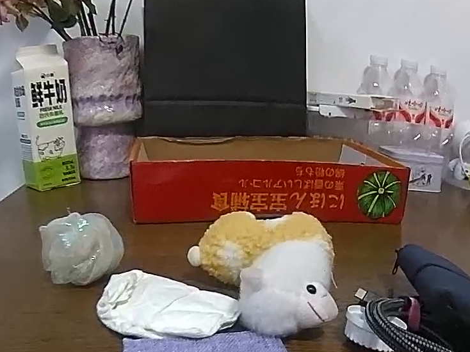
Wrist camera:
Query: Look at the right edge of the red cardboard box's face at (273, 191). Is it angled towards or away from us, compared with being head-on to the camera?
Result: Away from us
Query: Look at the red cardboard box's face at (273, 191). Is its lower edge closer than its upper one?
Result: No
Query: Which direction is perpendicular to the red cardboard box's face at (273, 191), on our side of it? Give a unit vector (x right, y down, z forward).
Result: (0.14, 0.24, -0.96)
